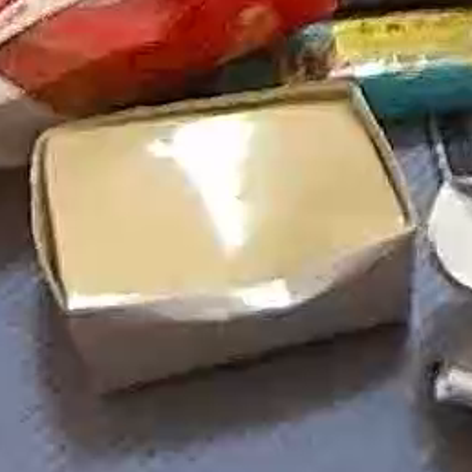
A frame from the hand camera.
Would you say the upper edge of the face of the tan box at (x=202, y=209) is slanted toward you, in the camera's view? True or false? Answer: false
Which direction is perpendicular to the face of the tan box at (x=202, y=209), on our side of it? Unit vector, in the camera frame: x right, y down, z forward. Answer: x=0.03, y=-0.65, z=-0.76
